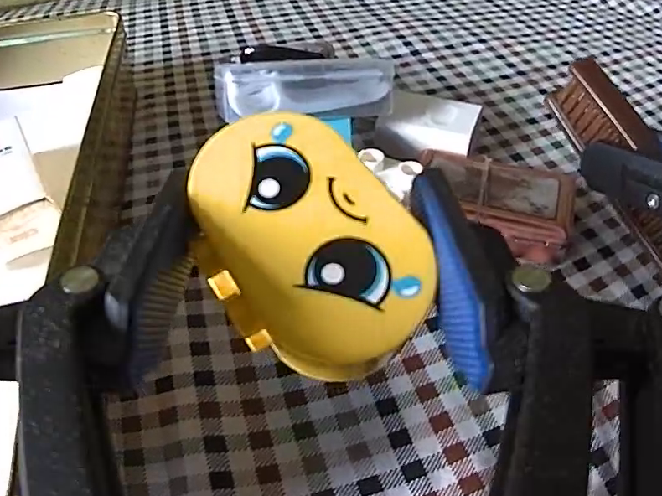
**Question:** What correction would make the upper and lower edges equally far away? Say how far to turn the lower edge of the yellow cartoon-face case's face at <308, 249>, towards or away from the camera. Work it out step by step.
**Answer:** Normal (right, down, forward): x=-0.01, y=-0.35, z=-0.94
Result: Turn it away from the camera by 20°

